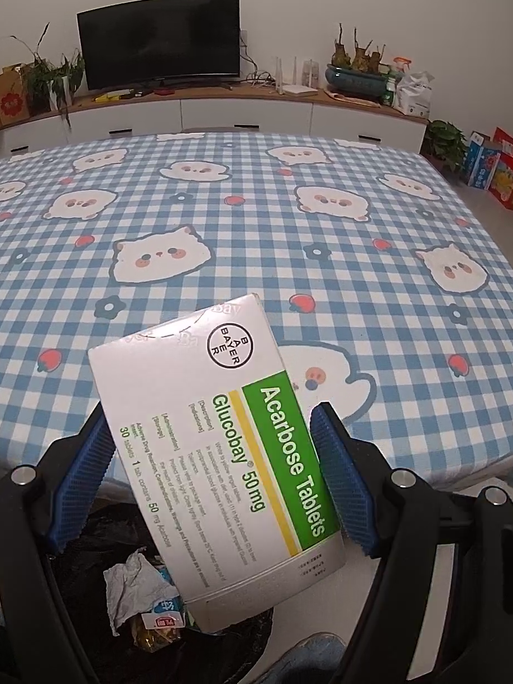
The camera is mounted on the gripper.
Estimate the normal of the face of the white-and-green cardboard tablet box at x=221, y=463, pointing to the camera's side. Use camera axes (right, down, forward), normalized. x=0.24, y=-0.20, z=-0.95
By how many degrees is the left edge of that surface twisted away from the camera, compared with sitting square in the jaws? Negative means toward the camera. -8
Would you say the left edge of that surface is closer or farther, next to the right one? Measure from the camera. closer
